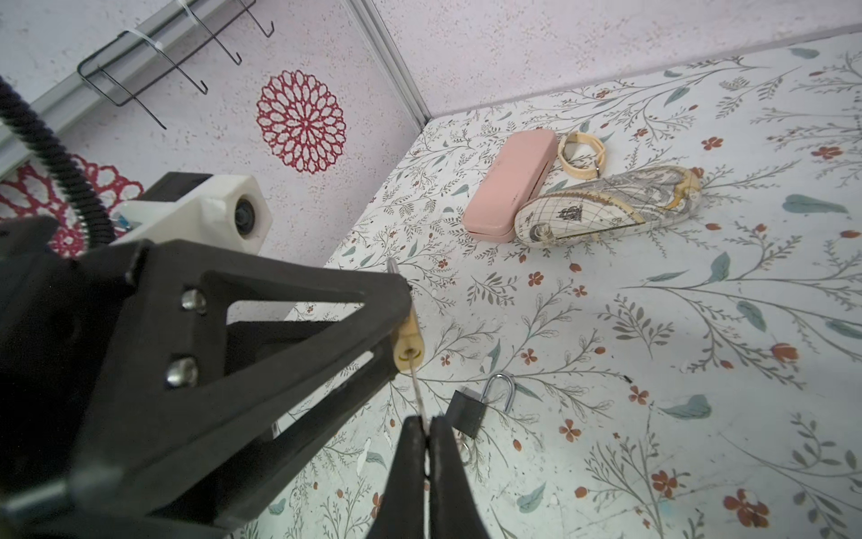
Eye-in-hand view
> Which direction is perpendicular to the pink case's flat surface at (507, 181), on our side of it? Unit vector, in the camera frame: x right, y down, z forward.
(-0.47, -0.55, -0.69)
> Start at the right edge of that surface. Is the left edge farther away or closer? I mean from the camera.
farther away
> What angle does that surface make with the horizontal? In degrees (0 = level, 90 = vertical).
3°
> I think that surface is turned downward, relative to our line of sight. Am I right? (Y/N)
N
